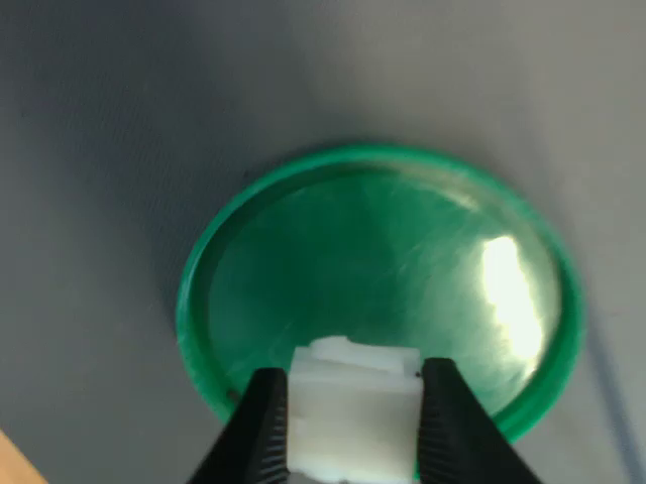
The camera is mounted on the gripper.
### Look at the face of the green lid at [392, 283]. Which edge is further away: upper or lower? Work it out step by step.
Normal (right, down, forward): [-0.10, 0.42, -0.90]
Result: Lower

